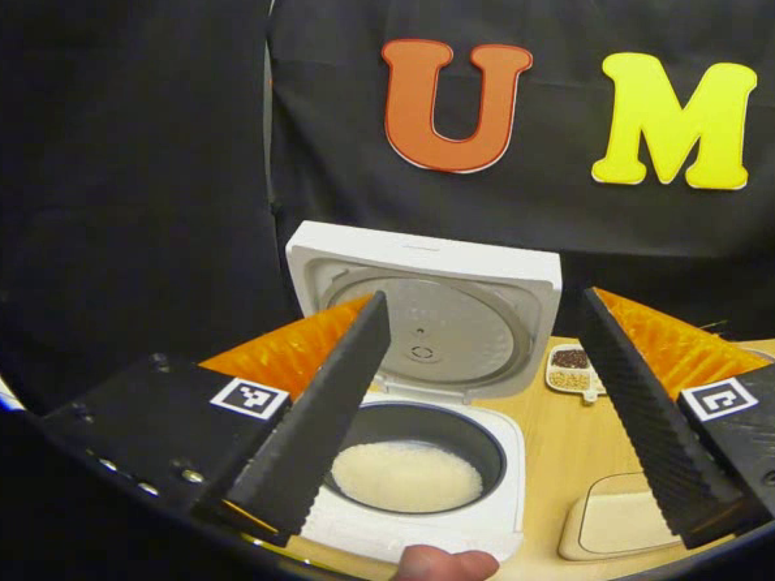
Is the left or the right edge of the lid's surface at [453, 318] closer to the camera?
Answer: Right.
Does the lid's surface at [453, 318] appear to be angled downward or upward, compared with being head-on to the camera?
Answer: Down.
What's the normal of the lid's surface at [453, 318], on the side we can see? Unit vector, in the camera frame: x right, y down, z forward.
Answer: x=-0.32, y=0.68, z=-0.66
